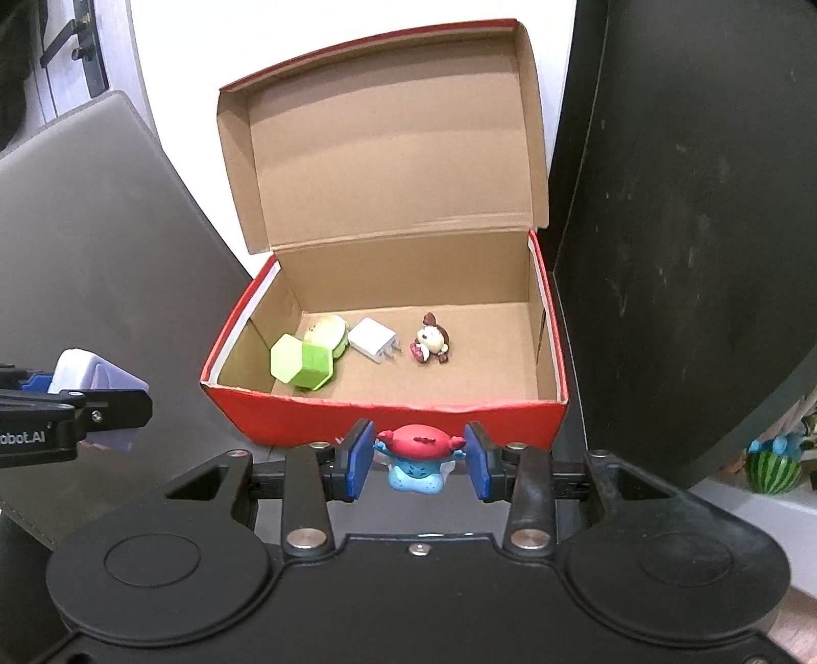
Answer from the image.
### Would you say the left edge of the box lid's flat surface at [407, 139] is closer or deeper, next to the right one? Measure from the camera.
Deeper

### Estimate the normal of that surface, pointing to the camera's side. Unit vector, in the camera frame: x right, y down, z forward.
(-0.19, 0.48, -0.86)

